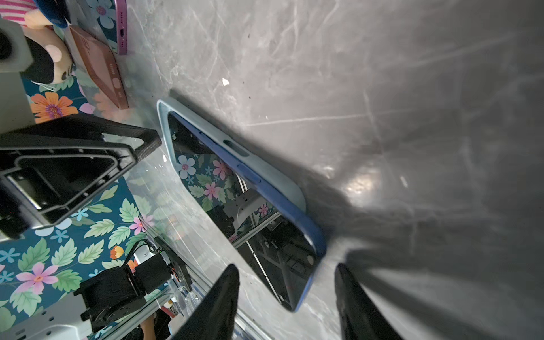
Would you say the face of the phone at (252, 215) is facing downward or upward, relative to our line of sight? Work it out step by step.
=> Normal (right, down, forward): x=-0.64, y=0.29, z=-0.71
Result: Down.
